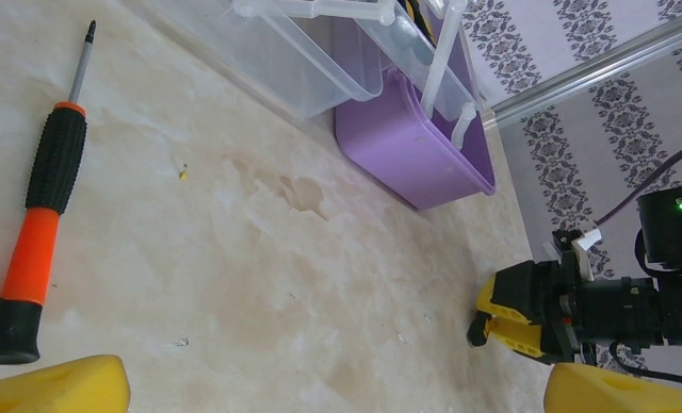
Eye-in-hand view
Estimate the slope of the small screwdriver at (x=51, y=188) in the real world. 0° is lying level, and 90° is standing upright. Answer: 4°
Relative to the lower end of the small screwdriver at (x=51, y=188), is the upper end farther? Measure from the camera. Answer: yes
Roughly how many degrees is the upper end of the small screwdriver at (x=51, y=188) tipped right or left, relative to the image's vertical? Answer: 14° right
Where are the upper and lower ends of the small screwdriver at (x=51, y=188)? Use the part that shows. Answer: (x=92, y=20) and (x=8, y=363)
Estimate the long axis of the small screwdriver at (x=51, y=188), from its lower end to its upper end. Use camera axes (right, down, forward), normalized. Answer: [-0.12, -0.86, 0.50]
